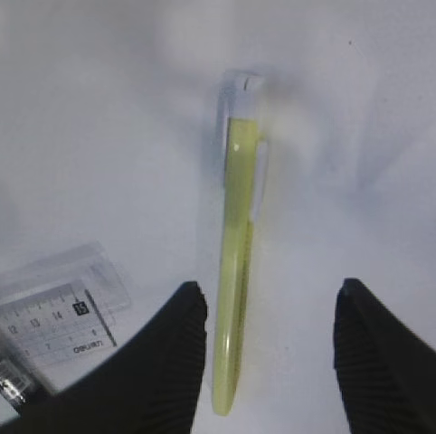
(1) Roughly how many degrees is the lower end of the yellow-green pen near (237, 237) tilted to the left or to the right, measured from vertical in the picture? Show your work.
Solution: Ends: lower (222, 414); upper (250, 74)
Result: 5 degrees left.
